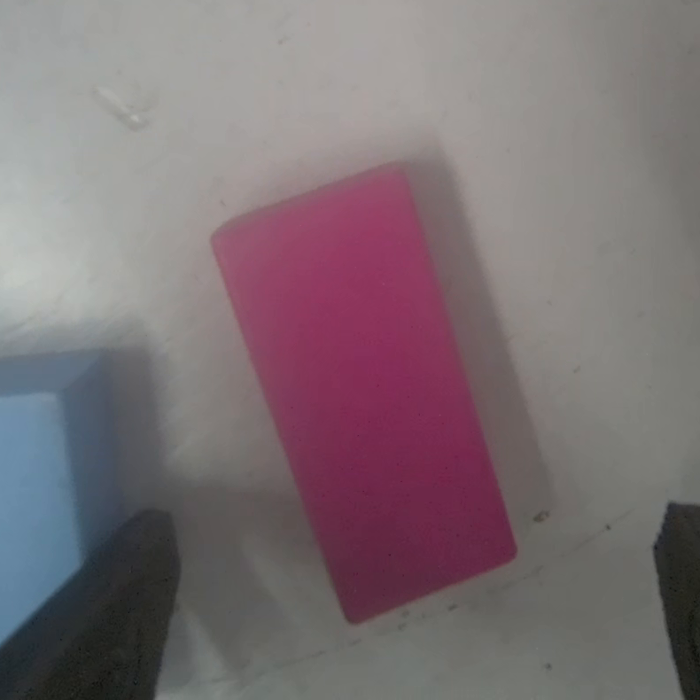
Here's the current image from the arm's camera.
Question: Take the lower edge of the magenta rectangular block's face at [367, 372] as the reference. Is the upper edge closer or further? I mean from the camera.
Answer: Closer.

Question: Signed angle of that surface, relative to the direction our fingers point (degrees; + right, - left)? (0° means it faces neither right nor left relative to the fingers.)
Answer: 4

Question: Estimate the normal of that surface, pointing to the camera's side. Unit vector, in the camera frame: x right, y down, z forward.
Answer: x=0.05, y=0.41, z=-0.91

